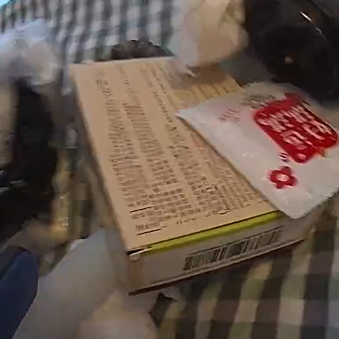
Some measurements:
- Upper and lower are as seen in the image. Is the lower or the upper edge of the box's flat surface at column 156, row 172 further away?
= Upper
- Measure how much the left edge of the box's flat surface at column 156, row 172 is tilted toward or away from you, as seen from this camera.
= Toward by 1 deg
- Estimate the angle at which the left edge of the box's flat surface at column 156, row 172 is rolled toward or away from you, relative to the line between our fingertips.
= Toward by 5 deg
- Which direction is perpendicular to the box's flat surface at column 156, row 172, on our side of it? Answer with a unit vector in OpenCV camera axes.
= x=0.04, y=-0.66, z=-0.75
